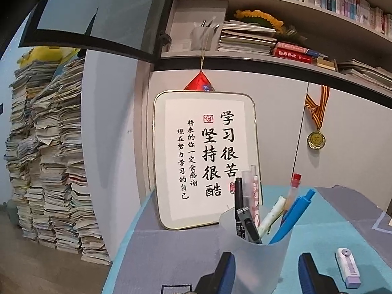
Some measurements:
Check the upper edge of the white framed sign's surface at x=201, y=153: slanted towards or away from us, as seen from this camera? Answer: Away
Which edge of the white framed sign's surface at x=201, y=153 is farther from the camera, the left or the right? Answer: Right
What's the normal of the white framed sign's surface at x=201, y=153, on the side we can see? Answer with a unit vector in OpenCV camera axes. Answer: (0.17, -0.21, -0.96)
